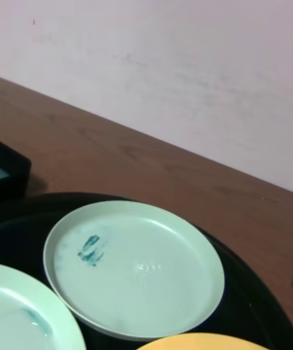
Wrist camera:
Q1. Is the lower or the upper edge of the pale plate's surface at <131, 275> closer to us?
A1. Lower

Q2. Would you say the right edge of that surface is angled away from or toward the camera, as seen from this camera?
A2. Away

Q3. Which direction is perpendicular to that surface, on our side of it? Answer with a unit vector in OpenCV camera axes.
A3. (0.19, -0.84, -0.50)

